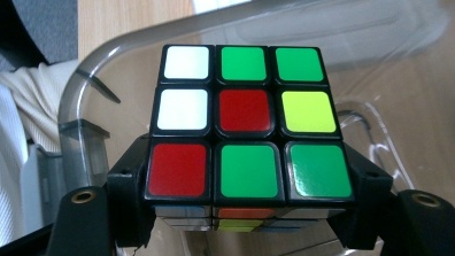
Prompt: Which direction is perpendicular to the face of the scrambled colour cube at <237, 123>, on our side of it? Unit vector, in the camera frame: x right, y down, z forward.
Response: [0.06, -0.50, -0.87]

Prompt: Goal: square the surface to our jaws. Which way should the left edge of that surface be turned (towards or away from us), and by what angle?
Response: Turn it towards us by 1°

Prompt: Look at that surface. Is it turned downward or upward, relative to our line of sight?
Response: Up

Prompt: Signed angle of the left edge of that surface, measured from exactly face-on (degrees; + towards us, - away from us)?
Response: 6

